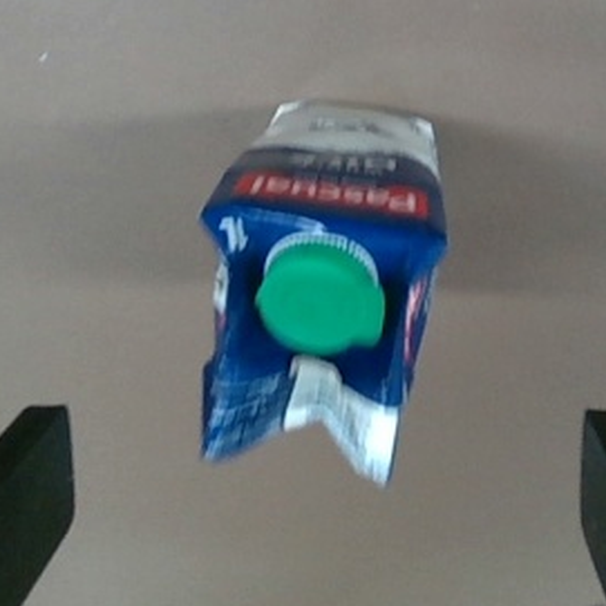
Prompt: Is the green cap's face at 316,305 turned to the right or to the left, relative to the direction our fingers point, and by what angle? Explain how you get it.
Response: Normal (right, down, forward): (-0.10, 0.45, -0.89)
Fingers: (0.09, -0.28, 0.96)
Result: 1° left

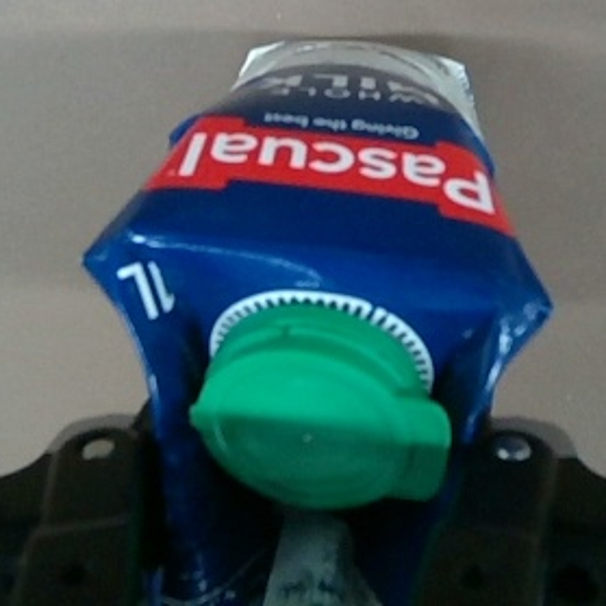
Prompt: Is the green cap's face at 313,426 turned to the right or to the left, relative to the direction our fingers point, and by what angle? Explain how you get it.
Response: Normal (right, down, forward): (-0.16, 0.57, -0.81)
Fingers: (0.08, -0.32, 0.94)
Result: 6° left

